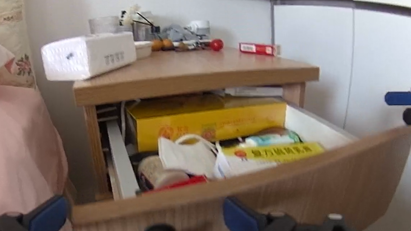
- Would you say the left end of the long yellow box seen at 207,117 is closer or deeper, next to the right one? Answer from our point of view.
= Closer
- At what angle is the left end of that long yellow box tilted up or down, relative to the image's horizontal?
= Down by 2°
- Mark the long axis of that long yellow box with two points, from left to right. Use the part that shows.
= 126,121 and 287,114
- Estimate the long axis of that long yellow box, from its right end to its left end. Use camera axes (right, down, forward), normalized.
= x=-0.90, y=0.04, z=-0.43
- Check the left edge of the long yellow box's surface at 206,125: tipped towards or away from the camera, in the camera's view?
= Towards
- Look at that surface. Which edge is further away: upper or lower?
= Lower
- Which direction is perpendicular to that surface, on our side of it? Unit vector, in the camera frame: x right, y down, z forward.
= x=0.49, y=0.22, z=-0.84
